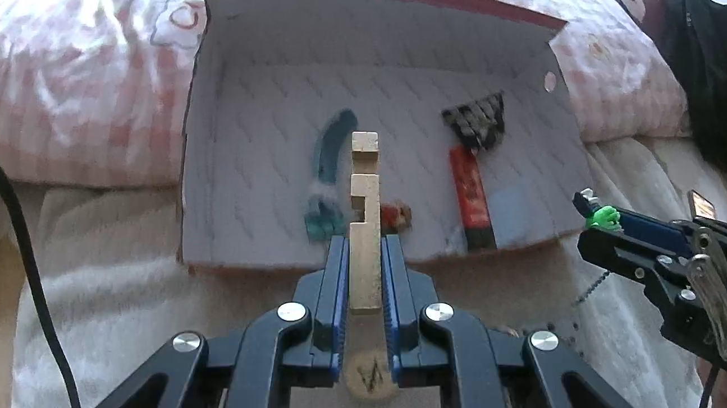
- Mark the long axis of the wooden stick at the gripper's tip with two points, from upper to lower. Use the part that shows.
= (365, 131) and (364, 313)
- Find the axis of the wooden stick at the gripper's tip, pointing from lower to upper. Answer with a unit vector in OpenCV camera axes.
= [0.01, -0.82, 0.57]
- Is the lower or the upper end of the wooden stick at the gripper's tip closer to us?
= lower
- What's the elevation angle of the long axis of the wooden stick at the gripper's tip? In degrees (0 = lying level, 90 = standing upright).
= 2°
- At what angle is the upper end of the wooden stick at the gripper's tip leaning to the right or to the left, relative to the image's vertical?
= 0°
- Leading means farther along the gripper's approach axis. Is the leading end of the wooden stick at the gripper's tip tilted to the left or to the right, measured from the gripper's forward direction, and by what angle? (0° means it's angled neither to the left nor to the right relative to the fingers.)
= right by 1°
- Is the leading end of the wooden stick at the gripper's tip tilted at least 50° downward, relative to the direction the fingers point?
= no
